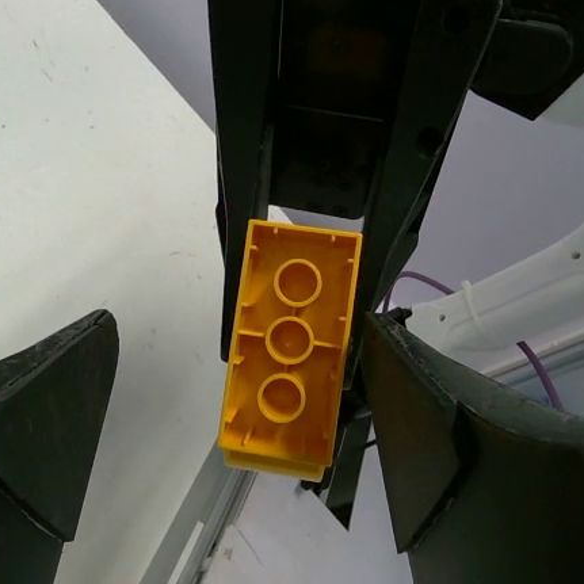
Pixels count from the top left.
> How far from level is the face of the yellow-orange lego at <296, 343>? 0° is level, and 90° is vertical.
62°
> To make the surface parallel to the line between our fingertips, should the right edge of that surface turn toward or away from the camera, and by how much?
turn it away from the camera by 8°
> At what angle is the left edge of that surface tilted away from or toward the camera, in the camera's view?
away from the camera by 5°
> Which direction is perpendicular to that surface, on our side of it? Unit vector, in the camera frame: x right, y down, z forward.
x=-0.09, y=0.01, z=-1.00
